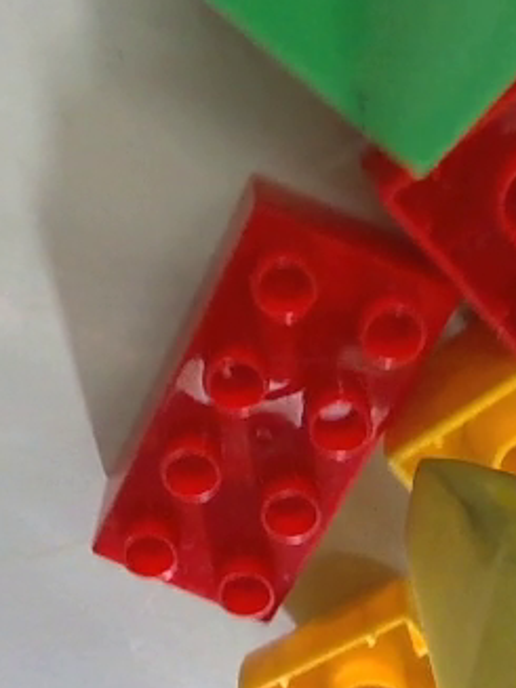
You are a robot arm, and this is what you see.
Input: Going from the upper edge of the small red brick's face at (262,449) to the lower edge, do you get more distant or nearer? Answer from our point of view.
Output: More distant.
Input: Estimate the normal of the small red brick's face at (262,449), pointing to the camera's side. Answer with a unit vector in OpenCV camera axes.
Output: x=0.00, y=0.42, z=-0.91
